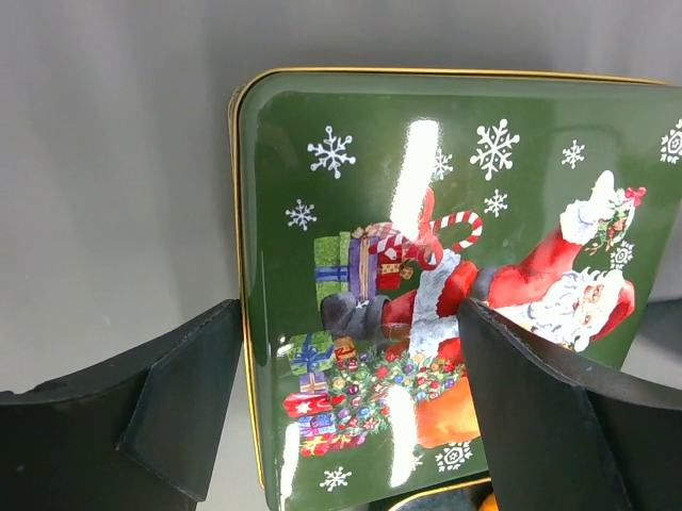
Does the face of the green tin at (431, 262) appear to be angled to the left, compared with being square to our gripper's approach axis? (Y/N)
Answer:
N
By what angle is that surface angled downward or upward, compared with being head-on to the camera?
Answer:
24 degrees down
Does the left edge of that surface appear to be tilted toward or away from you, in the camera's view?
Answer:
toward
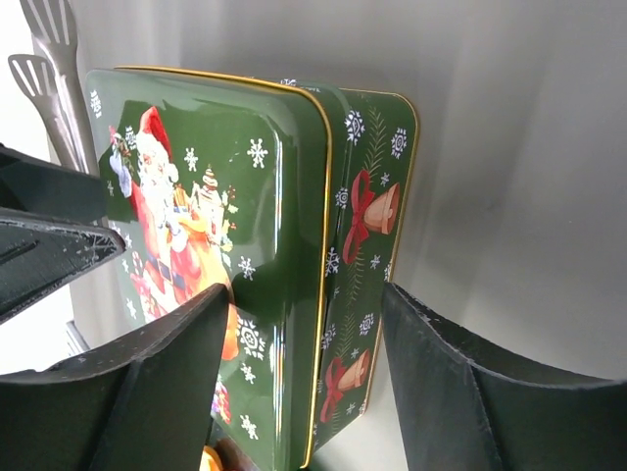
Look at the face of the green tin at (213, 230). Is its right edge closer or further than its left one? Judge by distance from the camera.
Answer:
closer
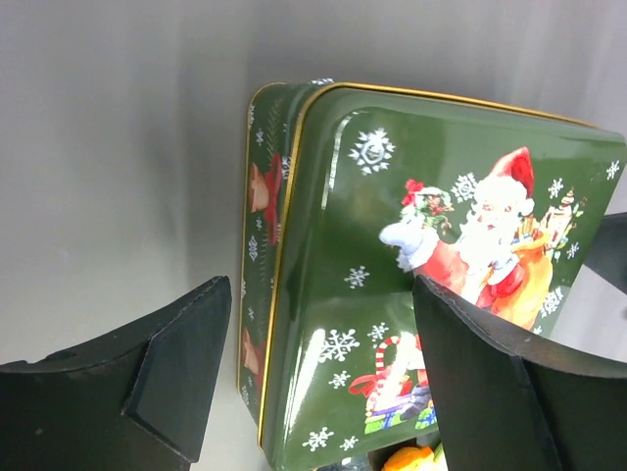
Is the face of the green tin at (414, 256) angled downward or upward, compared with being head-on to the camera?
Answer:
down
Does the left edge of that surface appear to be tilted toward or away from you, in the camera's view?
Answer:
toward
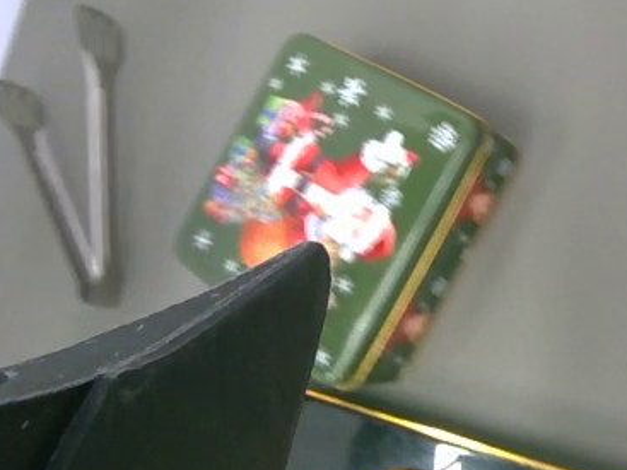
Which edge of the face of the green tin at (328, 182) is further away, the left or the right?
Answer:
left
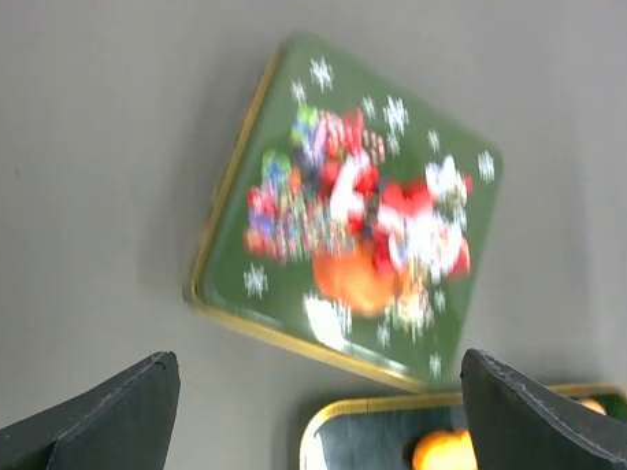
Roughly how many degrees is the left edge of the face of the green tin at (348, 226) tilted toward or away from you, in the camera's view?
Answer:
27 degrees toward
